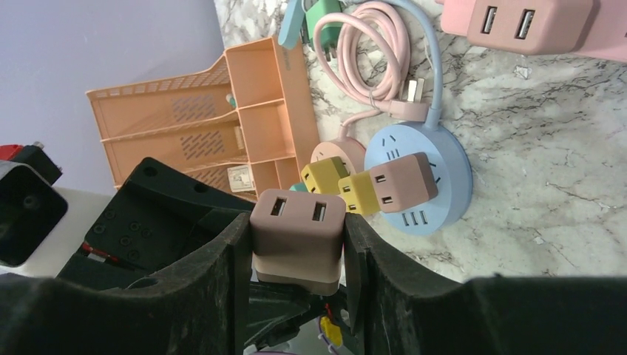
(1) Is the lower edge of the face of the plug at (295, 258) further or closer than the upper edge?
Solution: Further
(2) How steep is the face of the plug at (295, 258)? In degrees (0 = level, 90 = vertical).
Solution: 50°
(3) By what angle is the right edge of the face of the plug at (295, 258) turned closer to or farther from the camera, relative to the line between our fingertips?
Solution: 8° closer to the camera
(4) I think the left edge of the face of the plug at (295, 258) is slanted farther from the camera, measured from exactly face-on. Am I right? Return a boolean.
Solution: True
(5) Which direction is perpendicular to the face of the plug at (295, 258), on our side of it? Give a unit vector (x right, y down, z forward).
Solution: x=-0.14, y=0.57, z=-0.81
